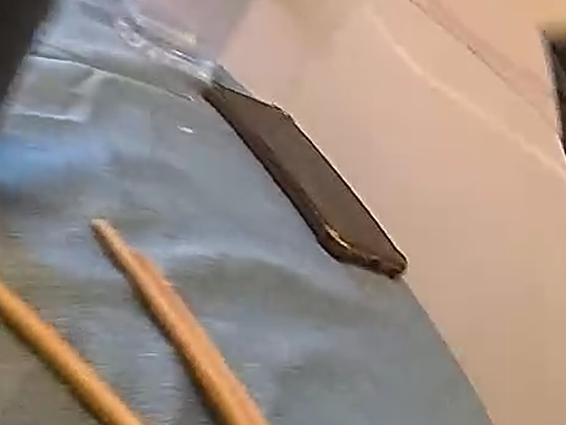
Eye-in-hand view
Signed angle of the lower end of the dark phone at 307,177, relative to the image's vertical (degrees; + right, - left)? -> 40
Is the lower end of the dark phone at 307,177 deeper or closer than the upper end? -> Closer
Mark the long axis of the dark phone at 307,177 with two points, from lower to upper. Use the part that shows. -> 388,284 and 216,78
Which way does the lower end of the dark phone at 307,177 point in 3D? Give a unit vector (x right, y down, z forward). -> (0.51, 0.65, -0.56)
